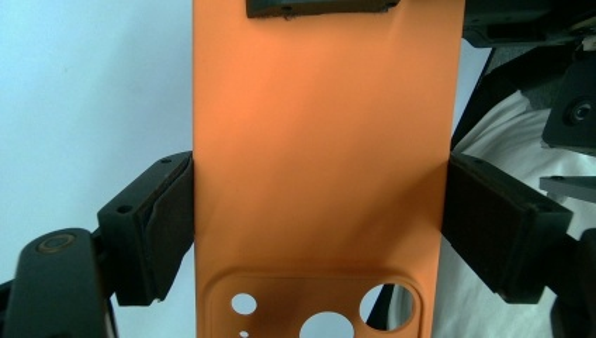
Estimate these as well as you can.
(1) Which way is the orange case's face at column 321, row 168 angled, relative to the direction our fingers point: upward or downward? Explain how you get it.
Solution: Normal (right, down, forward): (0.03, 0.13, -0.99)
Fingers: (0.00, -0.30, 0.95)
Result: Up.
